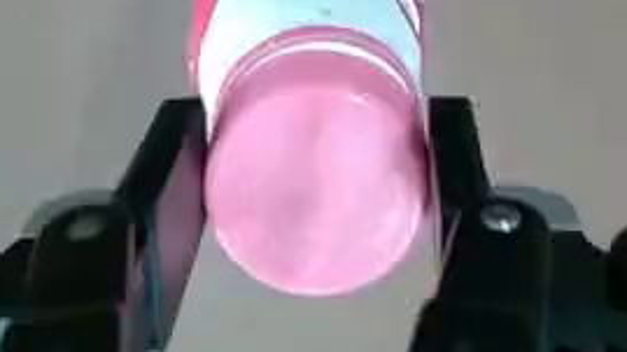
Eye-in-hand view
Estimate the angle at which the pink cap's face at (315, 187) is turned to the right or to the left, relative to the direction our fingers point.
Right by 3°.
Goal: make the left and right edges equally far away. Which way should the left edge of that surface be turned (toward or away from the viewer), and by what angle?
Turn it toward the viewer by 1°.
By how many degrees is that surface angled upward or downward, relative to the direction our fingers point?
Up by 6°.
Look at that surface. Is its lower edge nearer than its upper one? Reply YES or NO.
NO
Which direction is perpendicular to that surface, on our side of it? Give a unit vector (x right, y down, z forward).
[-0.02, 0.38, -0.93]
